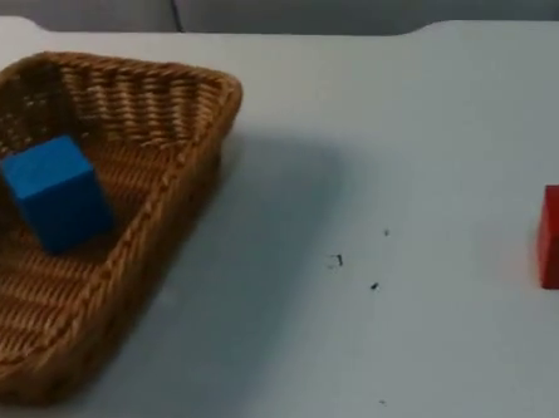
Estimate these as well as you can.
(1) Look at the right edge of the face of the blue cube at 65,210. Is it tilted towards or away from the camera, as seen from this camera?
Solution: away
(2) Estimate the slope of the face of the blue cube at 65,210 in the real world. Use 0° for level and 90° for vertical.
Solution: 89°
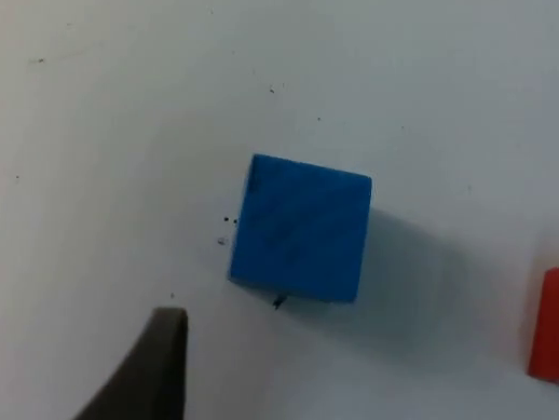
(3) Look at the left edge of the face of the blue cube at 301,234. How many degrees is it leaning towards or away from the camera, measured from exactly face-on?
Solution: towards by 7°
